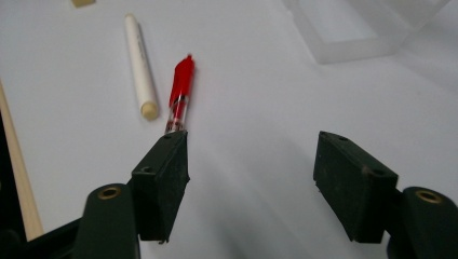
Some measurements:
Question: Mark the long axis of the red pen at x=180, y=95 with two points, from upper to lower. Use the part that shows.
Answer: x=187, y=54 and x=173, y=134

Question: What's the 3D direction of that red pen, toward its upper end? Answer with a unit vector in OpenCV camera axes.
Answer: x=0.03, y=-0.84, z=0.54

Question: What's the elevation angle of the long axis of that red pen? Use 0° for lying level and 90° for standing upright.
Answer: 4°.

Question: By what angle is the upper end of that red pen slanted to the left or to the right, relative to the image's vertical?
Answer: Right by 10°.

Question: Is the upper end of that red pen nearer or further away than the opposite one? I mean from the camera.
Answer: Further away.

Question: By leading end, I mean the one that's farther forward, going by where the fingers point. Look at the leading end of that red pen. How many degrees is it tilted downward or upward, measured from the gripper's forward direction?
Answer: Up by 40°.

